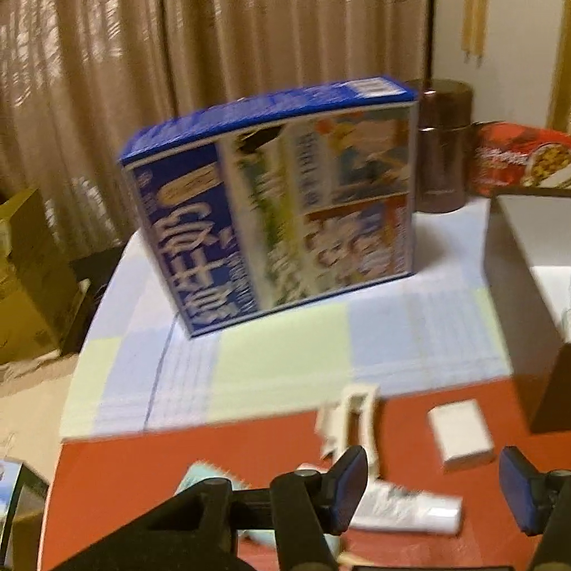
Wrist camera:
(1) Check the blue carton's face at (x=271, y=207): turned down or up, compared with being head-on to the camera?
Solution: Down
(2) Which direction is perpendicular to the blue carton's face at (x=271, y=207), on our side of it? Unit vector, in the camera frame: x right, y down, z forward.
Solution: (0.18, 0.59, -0.79)
